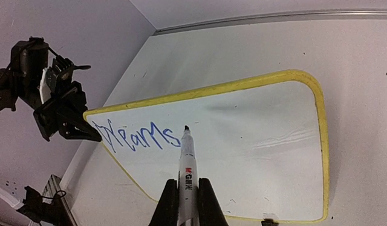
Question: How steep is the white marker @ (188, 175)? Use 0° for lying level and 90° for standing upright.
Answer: 26°

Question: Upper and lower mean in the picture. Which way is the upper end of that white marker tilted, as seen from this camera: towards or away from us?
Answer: away from us

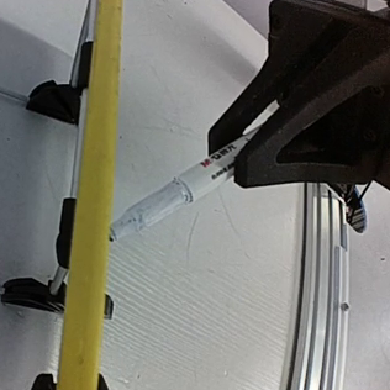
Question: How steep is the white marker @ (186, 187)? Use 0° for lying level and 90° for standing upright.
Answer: 28°

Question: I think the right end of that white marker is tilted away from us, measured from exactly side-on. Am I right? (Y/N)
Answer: Y

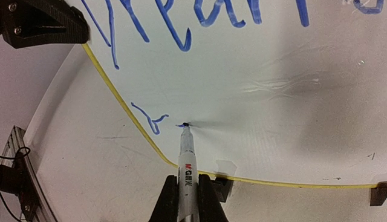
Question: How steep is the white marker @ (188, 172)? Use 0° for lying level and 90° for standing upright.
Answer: 32°

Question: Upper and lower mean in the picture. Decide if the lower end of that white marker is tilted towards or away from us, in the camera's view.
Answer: towards us

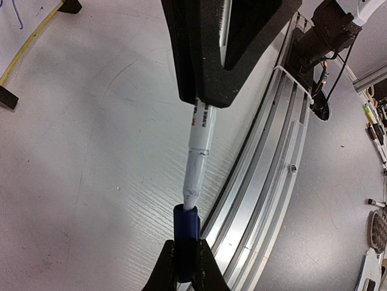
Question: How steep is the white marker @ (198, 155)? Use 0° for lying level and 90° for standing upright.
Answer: 25°

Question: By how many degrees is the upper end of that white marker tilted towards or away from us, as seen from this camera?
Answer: 9° towards us

